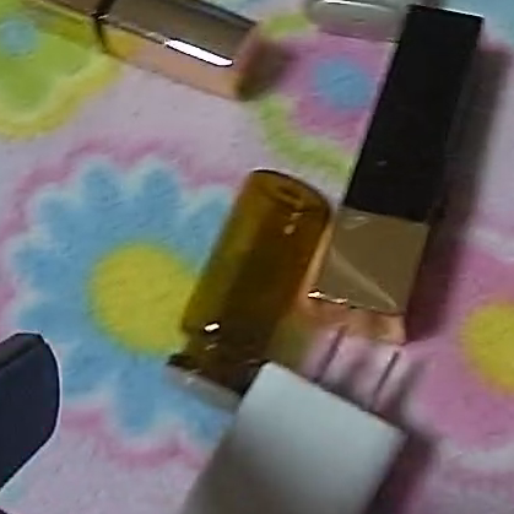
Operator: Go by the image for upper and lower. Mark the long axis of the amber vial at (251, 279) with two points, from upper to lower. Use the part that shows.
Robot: (294, 177) and (209, 382)
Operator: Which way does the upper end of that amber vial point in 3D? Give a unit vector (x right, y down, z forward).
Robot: x=0.37, y=-0.89, z=0.28
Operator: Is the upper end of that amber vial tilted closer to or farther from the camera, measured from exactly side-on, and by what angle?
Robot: 15° farther.
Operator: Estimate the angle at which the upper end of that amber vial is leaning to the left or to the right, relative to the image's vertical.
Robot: 22° right.
